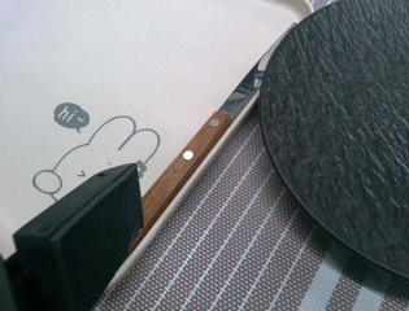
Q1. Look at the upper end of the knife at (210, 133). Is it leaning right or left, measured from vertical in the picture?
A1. Right

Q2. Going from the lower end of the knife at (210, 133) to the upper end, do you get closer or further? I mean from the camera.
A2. Further

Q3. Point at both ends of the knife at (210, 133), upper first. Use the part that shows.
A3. (295, 23) and (124, 245)

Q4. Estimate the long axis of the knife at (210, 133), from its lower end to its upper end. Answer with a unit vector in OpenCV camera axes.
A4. x=0.57, y=-0.77, z=0.30

